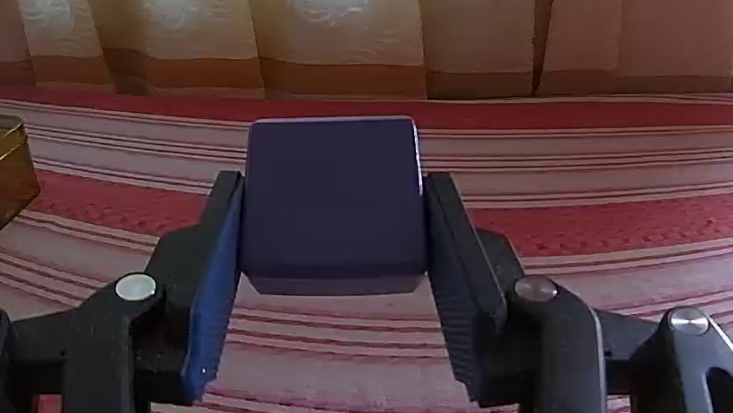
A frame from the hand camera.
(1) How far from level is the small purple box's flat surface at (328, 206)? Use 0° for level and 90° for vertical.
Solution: 32°.
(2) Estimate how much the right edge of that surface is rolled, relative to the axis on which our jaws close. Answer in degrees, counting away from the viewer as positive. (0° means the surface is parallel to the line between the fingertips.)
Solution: -1
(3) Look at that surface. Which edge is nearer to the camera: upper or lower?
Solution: Lower.
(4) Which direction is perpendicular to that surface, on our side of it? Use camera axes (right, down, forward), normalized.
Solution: x=0.04, y=-0.42, z=-0.91
